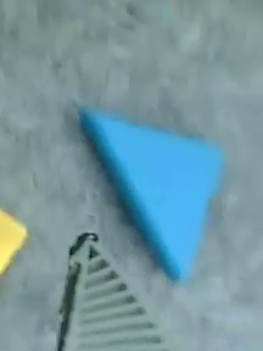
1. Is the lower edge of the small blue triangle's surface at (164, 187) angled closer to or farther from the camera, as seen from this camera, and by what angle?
farther from the camera by 2 deg
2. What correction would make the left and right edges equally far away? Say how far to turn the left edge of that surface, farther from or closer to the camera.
turn it farther from the camera by 25 deg
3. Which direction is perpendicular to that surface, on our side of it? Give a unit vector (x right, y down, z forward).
x=0.37, y=0.02, z=-0.93
